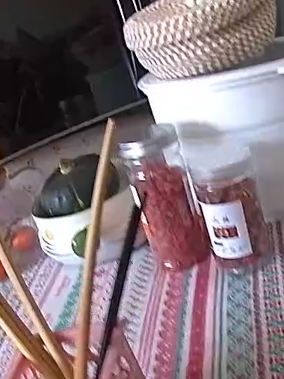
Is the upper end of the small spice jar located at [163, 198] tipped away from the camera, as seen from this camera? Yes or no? No
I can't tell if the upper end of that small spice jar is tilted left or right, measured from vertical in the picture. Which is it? Left
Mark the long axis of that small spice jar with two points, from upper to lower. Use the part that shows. [143, 127] and [185, 269]
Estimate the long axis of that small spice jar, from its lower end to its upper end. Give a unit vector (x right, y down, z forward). [-0.30, -0.91, -0.29]
